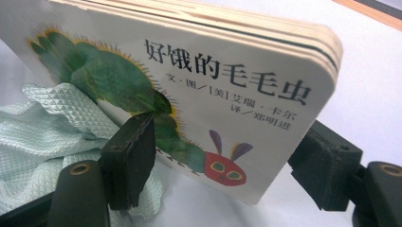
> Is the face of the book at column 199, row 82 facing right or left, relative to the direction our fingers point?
left
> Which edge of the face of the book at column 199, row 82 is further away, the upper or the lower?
the lower edge
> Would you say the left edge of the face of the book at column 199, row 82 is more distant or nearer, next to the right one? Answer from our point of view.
more distant
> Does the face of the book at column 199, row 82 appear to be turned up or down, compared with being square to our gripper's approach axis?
down
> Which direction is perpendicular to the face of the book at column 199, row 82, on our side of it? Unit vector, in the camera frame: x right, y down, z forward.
(-0.45, 0.70, -0.55)
